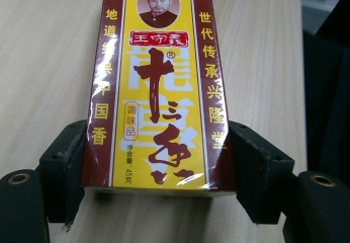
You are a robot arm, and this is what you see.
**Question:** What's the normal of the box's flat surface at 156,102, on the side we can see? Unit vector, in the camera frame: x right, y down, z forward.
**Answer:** x=0.17, y=-0.37, z=-0.91

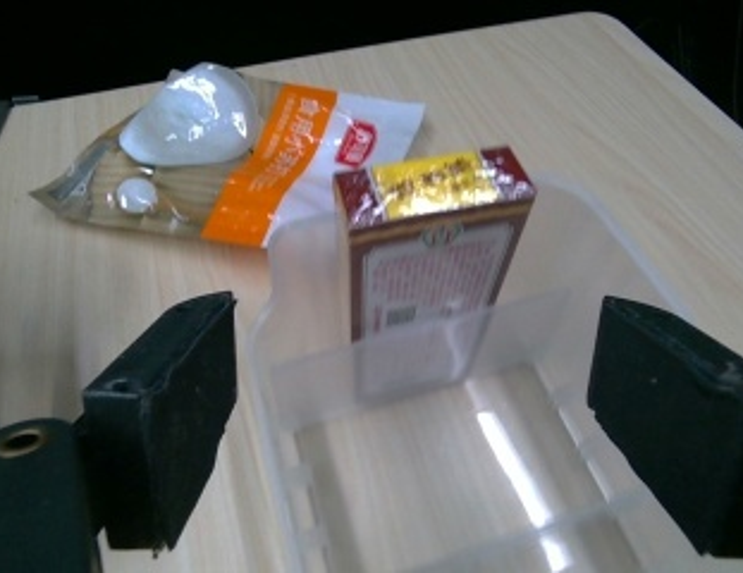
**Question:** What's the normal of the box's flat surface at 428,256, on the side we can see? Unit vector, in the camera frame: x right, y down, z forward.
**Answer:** x=0.27, y=0.78, z=-0.57

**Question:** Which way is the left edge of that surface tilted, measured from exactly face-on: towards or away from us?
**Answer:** towards us

